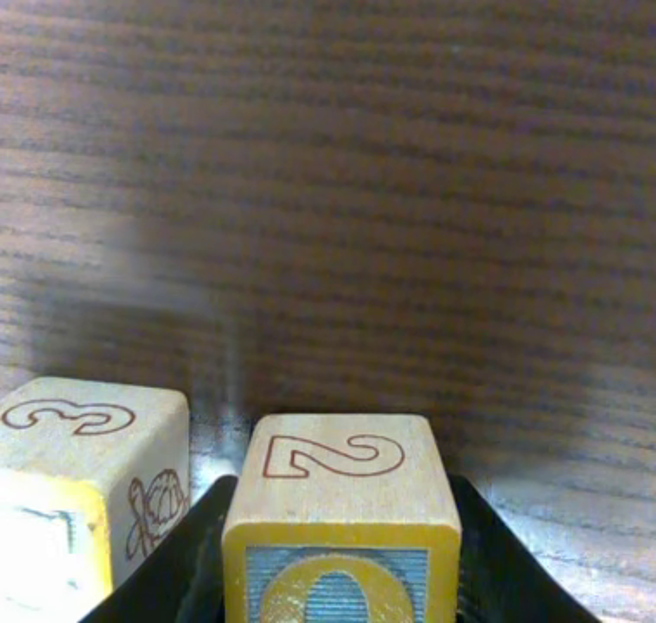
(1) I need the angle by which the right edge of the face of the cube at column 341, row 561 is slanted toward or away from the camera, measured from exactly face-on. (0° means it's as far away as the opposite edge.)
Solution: Away from the camera by 3 degrees.
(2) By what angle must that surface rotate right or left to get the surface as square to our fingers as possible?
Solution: Turn it left by 2 degrees.
